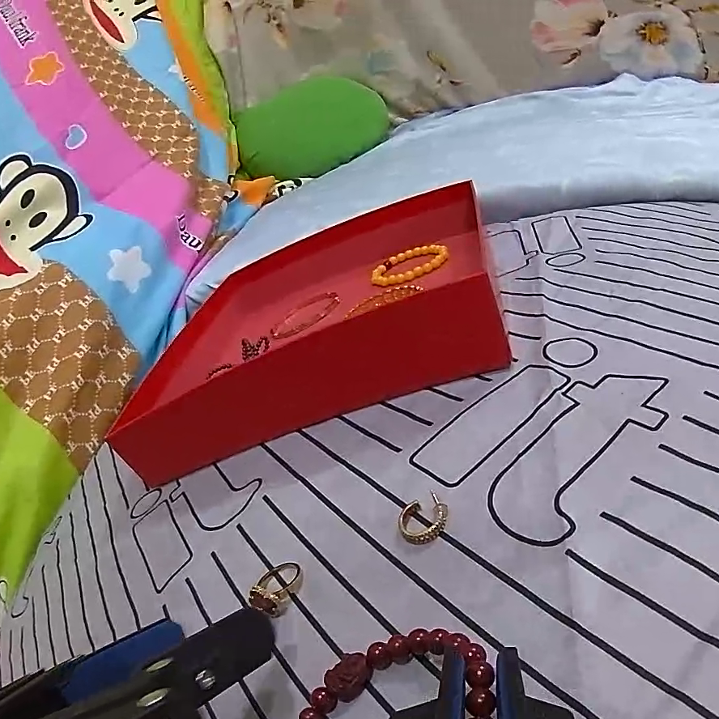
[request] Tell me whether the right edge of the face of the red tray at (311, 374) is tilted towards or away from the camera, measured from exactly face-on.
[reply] Towards.
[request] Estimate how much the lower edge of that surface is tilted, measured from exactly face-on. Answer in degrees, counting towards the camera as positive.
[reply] -36
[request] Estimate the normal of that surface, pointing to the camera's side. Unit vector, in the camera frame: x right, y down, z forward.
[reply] (-0.11, 0.56, -0.82)
